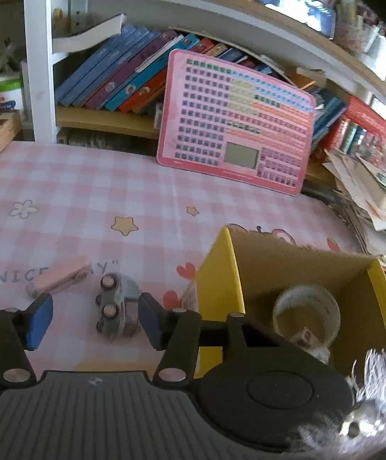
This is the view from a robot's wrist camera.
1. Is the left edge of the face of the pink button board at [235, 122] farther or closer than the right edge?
Closer
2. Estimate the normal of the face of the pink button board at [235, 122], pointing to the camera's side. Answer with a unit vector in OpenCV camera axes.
x=0.20, y=0.39, z=-0.90
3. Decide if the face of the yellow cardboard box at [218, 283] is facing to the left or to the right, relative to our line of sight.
Left
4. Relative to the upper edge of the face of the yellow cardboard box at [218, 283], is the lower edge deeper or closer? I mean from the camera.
Closer
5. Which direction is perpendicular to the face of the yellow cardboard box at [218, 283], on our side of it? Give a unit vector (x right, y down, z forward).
x=-0.94, y=-0.15, z=-0.30
